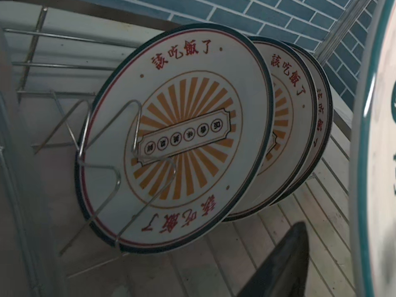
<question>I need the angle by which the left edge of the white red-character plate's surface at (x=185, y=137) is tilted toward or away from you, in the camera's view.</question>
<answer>Away from me by 43 deg</answer>
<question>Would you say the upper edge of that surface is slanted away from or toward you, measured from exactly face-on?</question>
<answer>Away from me</answer>
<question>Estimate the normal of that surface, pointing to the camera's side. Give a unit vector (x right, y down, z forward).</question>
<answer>(-0.65, -0.14, -0.75)</answer>
